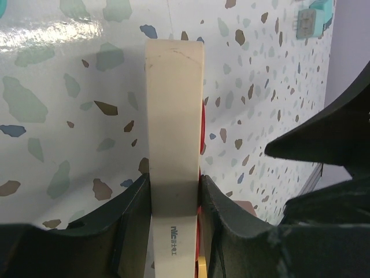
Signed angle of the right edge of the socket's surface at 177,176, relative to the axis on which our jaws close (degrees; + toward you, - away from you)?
-5
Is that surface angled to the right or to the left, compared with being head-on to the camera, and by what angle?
3 degrees right
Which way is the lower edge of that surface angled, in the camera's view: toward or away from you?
away
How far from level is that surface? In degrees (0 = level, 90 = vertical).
42 degrees
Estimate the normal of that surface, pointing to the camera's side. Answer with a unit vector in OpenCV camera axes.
(0.08, 0.35, -0.93)
